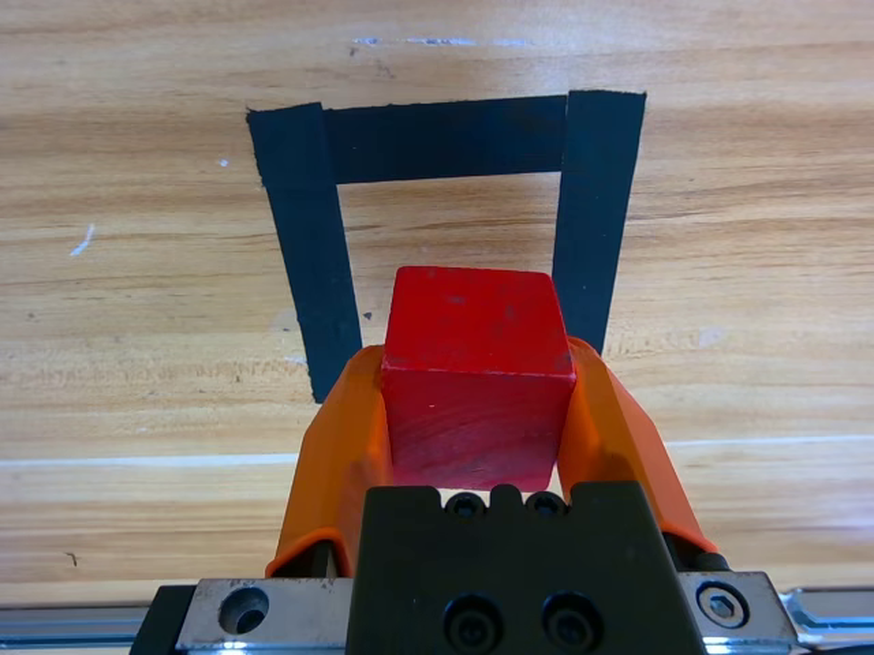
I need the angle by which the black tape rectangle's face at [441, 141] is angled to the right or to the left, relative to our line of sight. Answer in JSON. {"direction": "none", "degrees": 0}
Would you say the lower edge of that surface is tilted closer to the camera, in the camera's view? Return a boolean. False
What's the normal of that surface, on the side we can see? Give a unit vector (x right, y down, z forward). x=0.00, y=0.58, z=-0.81
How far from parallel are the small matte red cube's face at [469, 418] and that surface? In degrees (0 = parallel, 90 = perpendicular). 2 deg.
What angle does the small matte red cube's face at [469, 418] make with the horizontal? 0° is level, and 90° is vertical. 2 deg.
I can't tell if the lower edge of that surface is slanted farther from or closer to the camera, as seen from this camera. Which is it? Farther.
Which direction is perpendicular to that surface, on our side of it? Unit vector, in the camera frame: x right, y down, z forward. x=-0.04, y=0.57, z=-0.82
